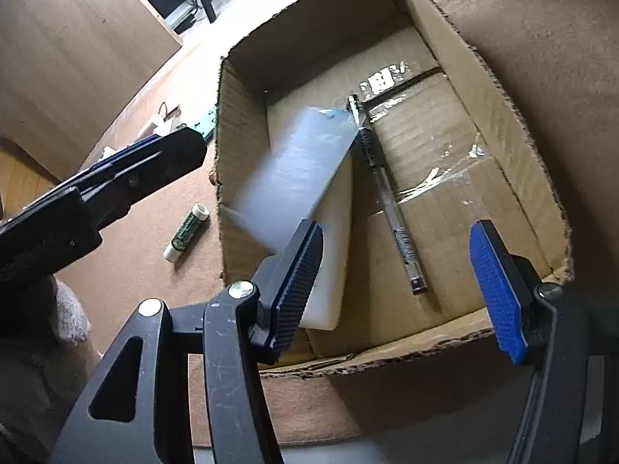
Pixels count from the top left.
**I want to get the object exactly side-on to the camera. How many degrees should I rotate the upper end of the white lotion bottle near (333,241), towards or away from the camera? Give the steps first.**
Ends: upper (344,152); lower (324,330)
Axis, lower to upper (right, down, forward): [0.15, -0.97, 0.20]
Result: Turn it 12 degrees towards the camera

